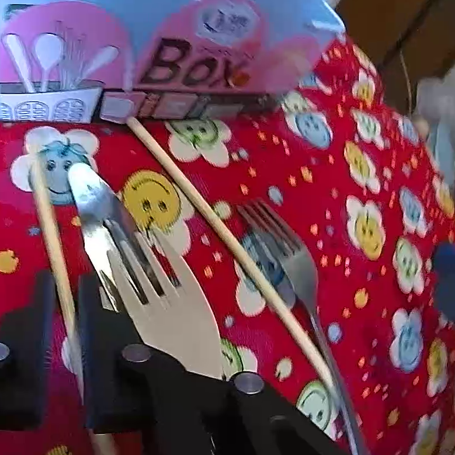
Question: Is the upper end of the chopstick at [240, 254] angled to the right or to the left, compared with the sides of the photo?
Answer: left

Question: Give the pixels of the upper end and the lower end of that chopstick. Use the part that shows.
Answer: [128, 119] and [337, 395]

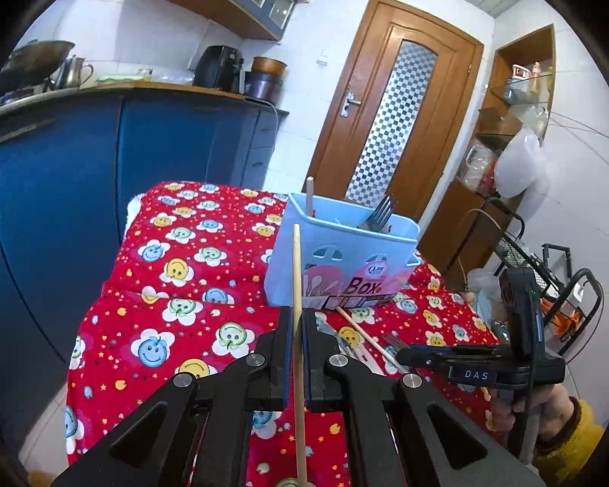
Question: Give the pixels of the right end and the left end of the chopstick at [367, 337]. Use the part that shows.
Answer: [399, 367] and [336, 307]

